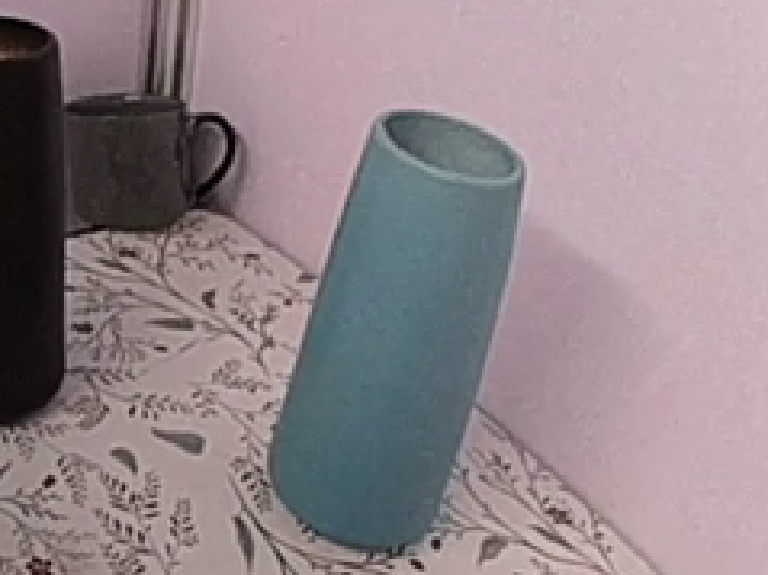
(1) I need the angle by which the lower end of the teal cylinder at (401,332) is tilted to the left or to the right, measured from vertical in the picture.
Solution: 15° left
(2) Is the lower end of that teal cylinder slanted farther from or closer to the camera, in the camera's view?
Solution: farther
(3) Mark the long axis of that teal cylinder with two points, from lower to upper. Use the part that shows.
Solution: (340,543) and (451,118)
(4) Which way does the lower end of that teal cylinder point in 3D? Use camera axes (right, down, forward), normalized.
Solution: (-0.23, 0.87, 0.44)
